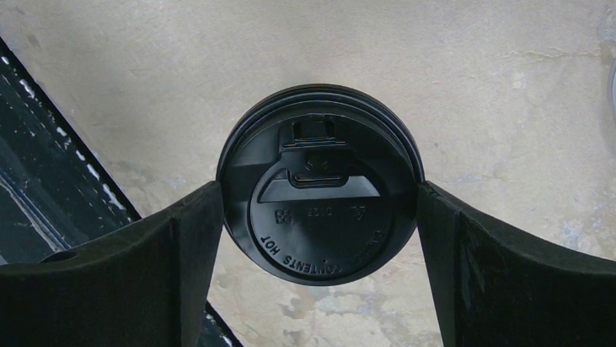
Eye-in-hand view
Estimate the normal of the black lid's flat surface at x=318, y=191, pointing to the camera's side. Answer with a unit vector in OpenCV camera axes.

[-0.05, 0.32, -0.95]

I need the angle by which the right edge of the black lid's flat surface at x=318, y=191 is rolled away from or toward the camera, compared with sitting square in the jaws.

0°

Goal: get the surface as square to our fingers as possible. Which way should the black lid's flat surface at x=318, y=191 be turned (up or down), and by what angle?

turn it down by 36°

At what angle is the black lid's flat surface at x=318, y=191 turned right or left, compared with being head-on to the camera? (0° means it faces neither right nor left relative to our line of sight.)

left by 1°

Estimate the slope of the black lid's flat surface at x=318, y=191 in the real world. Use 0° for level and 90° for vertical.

3°

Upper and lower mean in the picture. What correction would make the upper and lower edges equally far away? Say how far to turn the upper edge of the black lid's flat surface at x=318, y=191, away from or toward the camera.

turn it away from the camera by 21°

